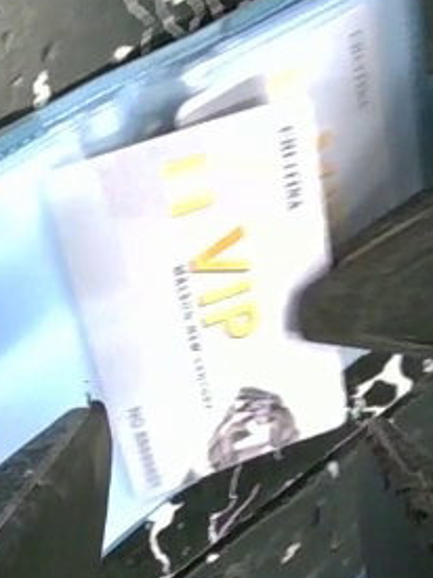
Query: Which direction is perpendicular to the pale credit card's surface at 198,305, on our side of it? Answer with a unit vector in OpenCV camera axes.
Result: (0.34, 0.43, -0.84)
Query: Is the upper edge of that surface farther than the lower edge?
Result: No
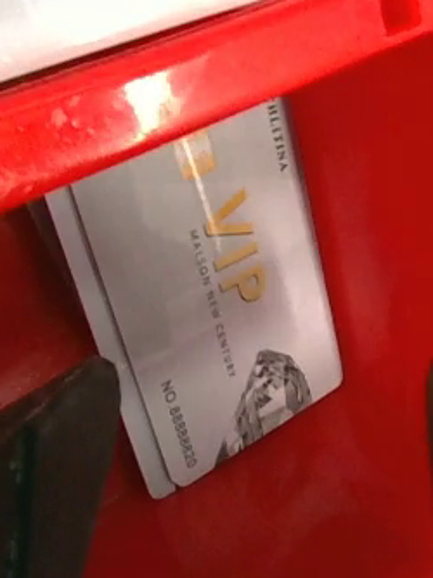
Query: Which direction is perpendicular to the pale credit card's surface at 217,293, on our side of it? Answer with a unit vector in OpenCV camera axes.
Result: (0.50, 0.29, -0.81)
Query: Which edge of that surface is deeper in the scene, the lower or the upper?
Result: Lower
